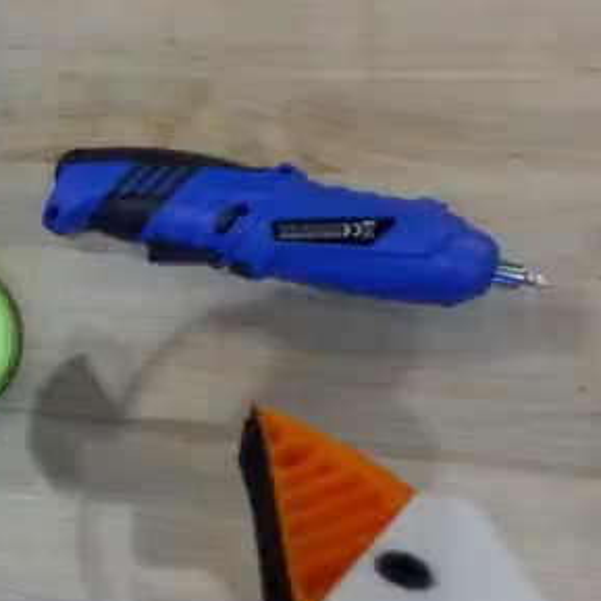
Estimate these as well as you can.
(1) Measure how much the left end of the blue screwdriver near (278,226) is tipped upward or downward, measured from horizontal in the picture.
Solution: 11° upward
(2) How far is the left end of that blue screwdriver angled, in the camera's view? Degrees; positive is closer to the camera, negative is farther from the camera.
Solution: 0
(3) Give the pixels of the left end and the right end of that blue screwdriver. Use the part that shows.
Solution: (51,180) and (547,280)
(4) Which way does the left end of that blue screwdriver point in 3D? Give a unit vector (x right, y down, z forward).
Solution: [-0.97, -0.24, -0.05]
